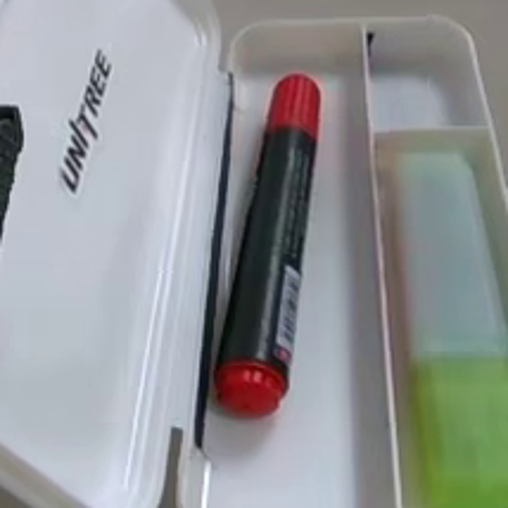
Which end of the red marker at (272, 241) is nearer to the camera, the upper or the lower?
lower
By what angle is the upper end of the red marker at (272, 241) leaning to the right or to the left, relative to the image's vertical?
right by 9°
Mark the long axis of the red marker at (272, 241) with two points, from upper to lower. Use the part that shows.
(299, 73) and (244, 417)
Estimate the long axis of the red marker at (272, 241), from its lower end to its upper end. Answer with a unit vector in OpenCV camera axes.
[0.14, -0.76, 0.63]
